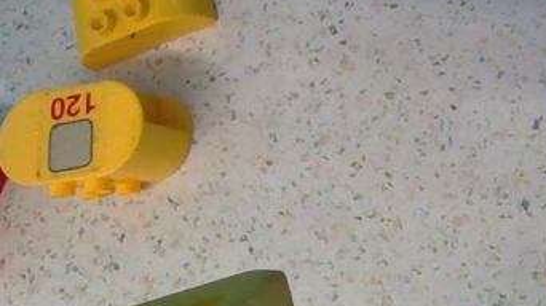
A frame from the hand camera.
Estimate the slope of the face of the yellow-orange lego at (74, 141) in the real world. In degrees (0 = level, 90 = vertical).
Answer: 1 degree
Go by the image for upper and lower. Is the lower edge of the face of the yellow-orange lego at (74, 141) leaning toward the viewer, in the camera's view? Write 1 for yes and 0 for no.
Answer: 1
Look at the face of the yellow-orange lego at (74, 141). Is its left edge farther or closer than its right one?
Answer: Farther
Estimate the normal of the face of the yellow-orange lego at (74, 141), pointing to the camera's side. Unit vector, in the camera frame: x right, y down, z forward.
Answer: [-0.49, -0.13, -0.86]
